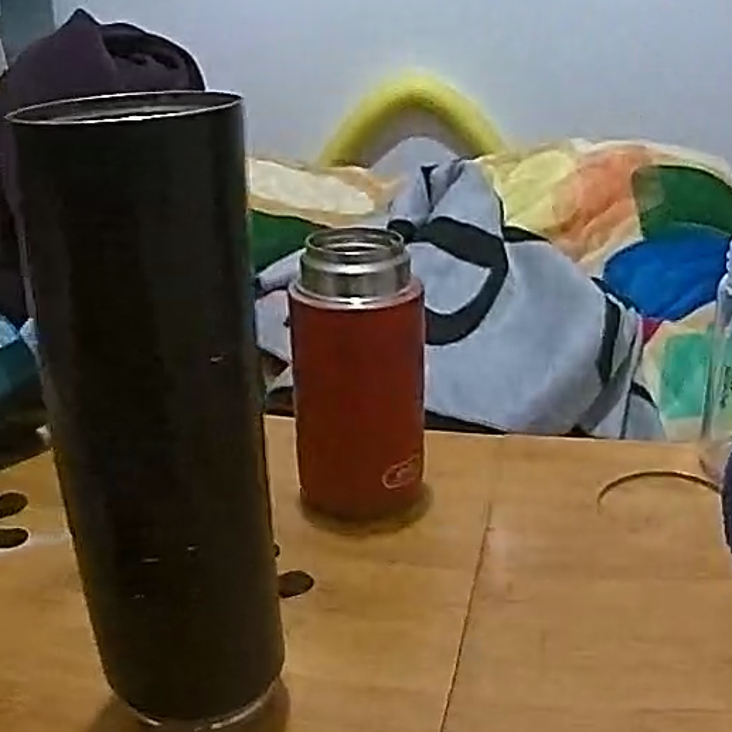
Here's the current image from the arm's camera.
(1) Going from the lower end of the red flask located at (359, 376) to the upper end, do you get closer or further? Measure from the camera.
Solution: Closer.
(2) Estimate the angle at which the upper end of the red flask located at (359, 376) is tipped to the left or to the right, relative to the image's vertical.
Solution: 3° to the left.
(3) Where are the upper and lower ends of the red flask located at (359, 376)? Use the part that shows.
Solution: (352, 227) and (367, 525)
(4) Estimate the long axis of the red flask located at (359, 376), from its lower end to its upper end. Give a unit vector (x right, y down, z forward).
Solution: (-0.05, -0.93, -0.36)
